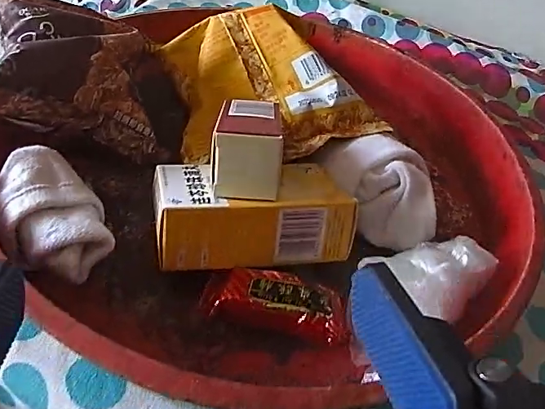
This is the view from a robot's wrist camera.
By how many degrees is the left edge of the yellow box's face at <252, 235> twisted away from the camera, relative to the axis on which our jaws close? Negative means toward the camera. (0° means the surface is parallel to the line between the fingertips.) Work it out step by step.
Normal (right, down, forward): (0.27, 0.33, -0.91)
Line between the fingertips: (0.98, -0.01, 0.18)
Result: -5
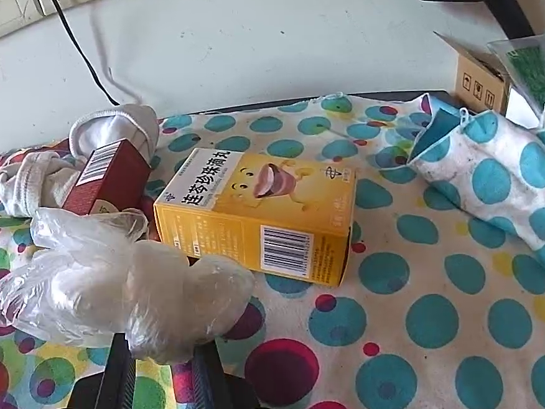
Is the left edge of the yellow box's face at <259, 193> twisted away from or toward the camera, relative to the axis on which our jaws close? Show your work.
Normal (right, down, forward): (0.01, -0.78, -0.62)
Line between the fingertips: (0.96, 0.02, 0.28)
Result: away
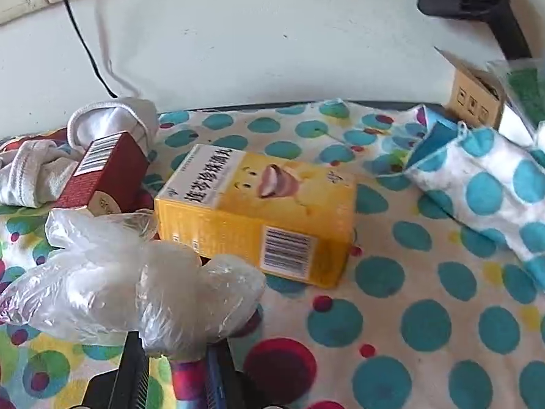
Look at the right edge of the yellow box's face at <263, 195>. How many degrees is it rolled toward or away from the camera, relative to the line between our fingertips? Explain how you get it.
Normal (right, down, forward): (0.10, -0.76, -0.65)
Line between the fingertips: (0.97, 0.02, 0.26)
Result: toward by 5 degrees
